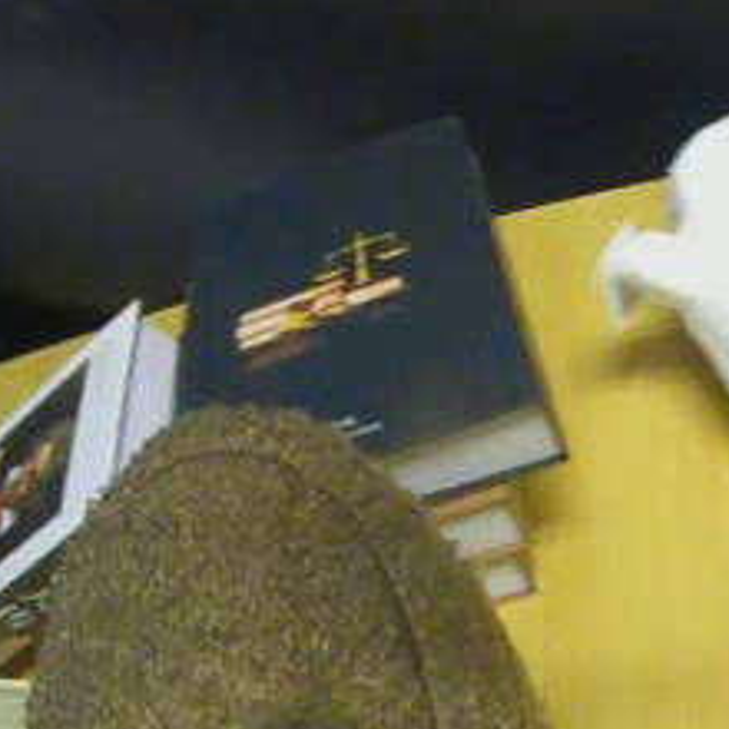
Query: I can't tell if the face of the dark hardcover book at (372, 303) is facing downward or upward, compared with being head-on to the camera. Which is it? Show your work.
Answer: Normal (right, down, forward): x=-0.43, y=-0.69, z=-0.59
Result: up
